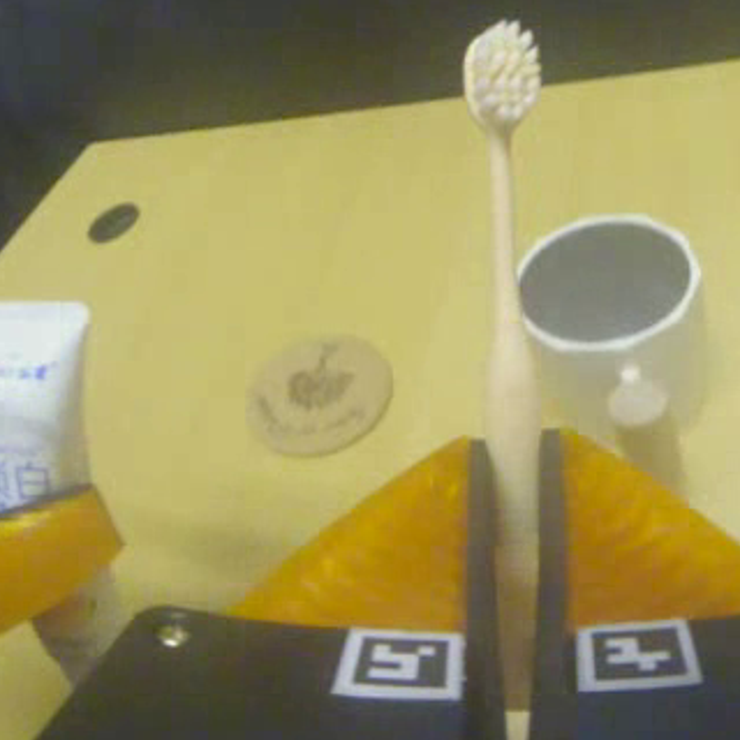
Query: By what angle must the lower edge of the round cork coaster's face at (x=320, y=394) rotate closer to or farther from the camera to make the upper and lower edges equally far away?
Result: Turn it farther from the camera by 34°.
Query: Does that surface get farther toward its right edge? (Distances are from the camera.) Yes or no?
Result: No.
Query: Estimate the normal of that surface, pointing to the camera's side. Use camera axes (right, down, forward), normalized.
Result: (-0.36, -0.54, -0.76)
